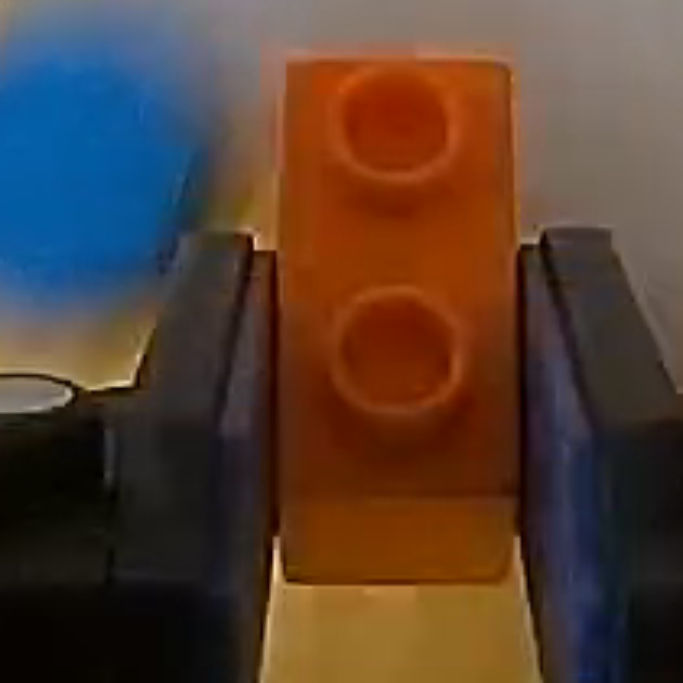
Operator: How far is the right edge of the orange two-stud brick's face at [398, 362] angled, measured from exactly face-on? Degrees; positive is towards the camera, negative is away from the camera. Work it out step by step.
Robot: Normal (right, down, forward): x=-0.08, y=-0.35, z=-0.93
Result: 3
